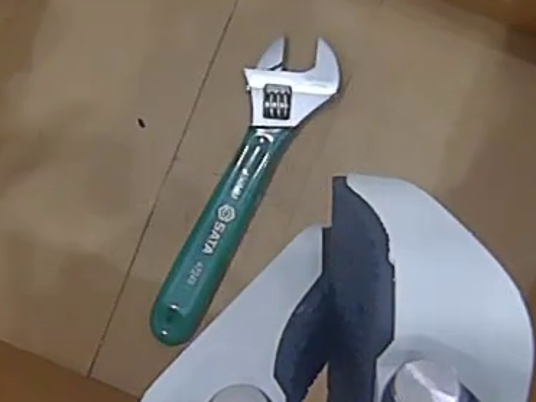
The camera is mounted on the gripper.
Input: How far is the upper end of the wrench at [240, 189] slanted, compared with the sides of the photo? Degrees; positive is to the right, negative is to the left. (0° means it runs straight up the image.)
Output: 25
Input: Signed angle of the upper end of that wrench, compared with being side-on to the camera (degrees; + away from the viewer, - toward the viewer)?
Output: -1
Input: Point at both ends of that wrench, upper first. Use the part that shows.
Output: [313, 34] and [165, 345]
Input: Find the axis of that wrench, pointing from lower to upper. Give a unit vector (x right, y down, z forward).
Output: (0.43, -0.90, -0.02)
